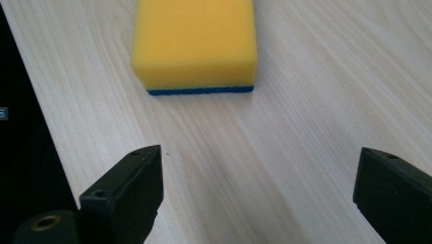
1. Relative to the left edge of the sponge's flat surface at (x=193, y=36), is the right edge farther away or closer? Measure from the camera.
closer
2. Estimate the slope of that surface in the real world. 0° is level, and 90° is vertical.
1 degree
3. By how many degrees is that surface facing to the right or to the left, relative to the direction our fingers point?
1 degree to the left
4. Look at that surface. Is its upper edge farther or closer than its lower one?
farther
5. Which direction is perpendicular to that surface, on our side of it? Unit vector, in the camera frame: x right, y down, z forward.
[-0.08, -0.33, -0.94]
